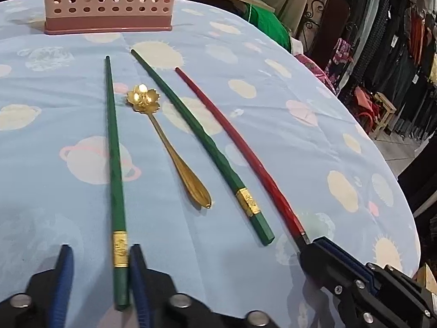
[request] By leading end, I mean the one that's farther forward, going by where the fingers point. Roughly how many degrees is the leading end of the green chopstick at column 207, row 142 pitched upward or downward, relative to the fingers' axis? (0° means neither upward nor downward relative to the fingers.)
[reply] 38° up
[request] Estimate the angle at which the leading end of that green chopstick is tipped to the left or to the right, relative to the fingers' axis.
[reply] 20° left
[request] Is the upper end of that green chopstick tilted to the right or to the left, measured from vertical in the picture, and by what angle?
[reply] 36° left
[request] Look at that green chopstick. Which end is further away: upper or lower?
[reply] upper
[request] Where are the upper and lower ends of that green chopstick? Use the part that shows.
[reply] column 131, row 49 and column 270, row 243
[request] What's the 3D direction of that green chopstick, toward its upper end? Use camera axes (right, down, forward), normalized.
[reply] x=-0.51, y=-0.73, z=0.45
